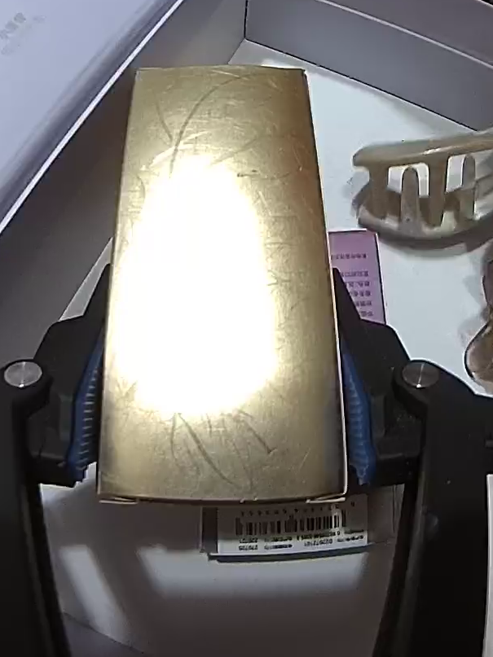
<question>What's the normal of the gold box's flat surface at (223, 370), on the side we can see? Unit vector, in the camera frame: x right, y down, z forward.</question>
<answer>x=0.07, y=-0.31, z=-0.95</answer>
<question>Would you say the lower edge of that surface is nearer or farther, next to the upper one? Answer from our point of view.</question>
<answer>Nearer.</answer>
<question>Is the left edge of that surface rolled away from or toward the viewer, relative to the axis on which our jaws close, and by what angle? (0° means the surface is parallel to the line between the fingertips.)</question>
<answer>0°.</answer>
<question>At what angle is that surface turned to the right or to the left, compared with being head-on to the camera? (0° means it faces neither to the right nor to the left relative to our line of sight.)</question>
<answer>Right by 2°.</answer>
